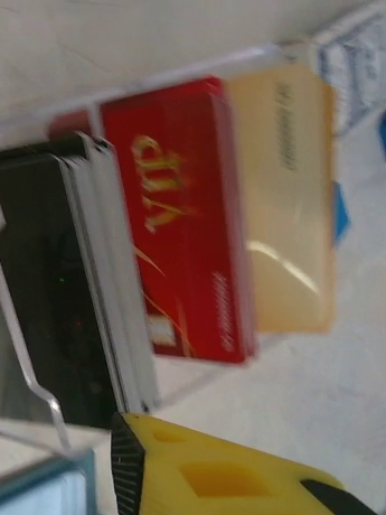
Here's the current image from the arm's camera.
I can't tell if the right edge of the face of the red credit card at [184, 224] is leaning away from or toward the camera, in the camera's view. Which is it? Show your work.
Normal (right, down, forward): [-0.16, 0.36, -0.92]
Result: Toward.

